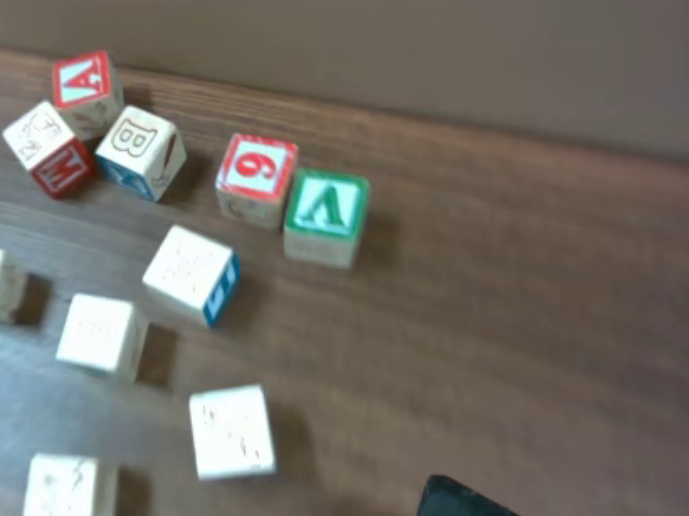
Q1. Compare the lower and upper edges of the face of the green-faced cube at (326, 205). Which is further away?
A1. The upper edge

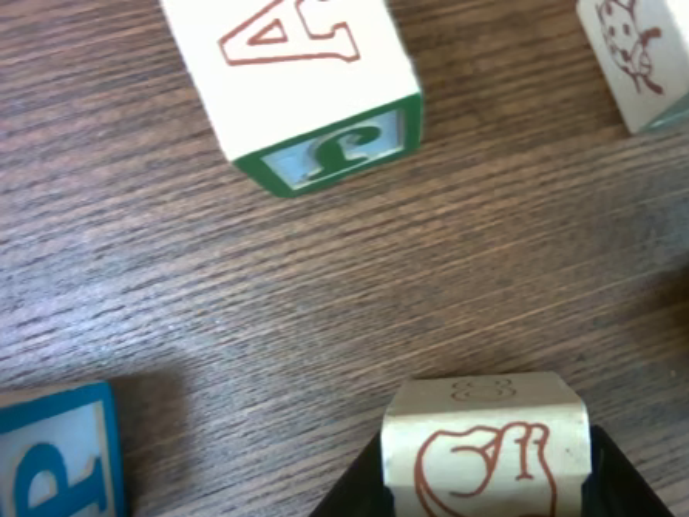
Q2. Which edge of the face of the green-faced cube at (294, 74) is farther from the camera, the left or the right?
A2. The left edge

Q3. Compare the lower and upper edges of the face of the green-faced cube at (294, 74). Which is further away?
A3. The upper edge

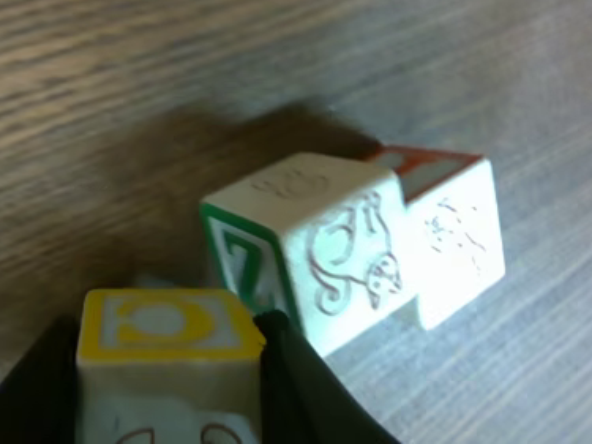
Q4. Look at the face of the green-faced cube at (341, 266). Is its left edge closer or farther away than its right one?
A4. Closer

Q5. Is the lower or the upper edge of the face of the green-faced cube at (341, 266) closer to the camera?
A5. The upper edge

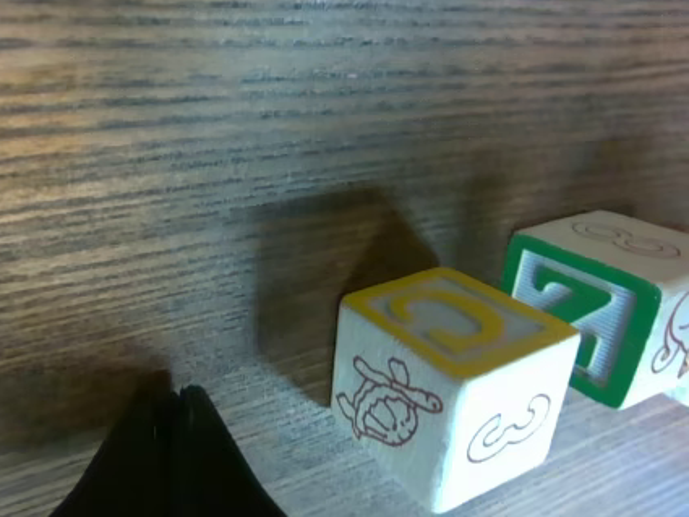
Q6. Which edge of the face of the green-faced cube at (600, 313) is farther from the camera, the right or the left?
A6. The left edge

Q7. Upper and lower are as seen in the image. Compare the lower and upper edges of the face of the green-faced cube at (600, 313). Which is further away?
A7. The lower edge

